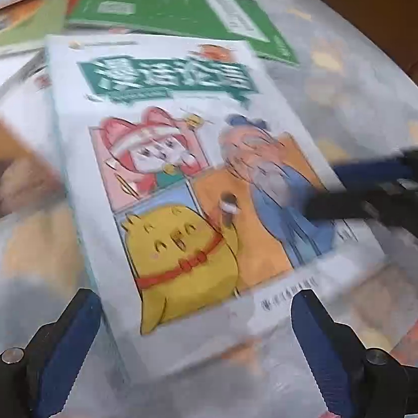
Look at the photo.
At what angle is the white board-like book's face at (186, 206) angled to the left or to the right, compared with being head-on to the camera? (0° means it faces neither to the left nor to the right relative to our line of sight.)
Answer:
17° to the right
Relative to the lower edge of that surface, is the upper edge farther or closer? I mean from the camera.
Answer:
farther
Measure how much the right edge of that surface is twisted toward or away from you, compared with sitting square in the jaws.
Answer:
15° away from me
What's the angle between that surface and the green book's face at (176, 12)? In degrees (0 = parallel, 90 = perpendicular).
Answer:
5°
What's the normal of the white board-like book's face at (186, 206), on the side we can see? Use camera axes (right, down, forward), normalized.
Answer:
[0.32, -0.44, -0.84]
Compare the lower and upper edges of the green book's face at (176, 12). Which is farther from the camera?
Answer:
the upper edge
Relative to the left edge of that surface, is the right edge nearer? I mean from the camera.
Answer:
no
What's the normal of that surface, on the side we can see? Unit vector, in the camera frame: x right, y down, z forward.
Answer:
[0.33, -0.52, -0.79]
